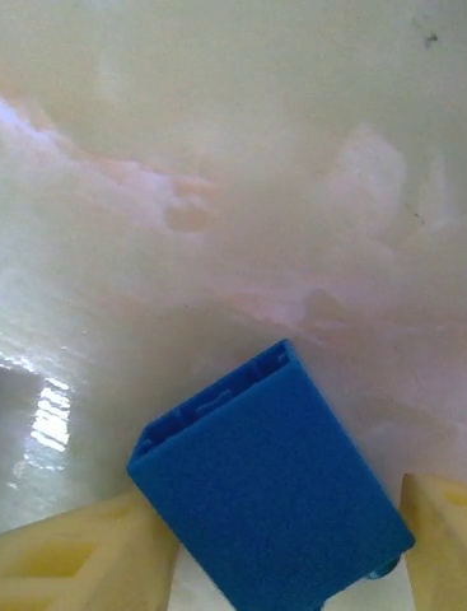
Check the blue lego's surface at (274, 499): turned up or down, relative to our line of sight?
Down.
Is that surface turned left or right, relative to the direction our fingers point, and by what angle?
6° right.
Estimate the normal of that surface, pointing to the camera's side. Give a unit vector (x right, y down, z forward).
x=0.01, y=0.17, z=-0.99
